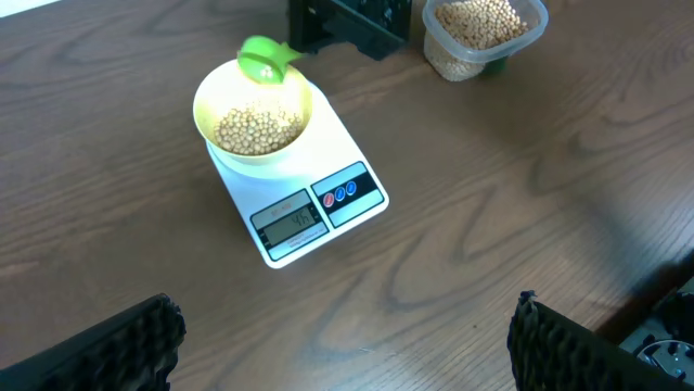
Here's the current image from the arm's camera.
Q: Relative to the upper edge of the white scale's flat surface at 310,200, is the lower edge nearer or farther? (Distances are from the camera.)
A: nearer
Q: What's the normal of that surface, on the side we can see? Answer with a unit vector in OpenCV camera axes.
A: x=0.14, y=-0.30, z=-0.94
